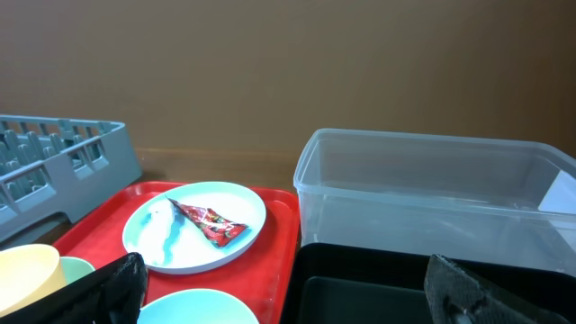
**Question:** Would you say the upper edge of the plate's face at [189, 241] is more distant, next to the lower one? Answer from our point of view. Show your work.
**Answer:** Normal (right, down, forward): [-0.04, -0.88, -0.47]
Result: yes

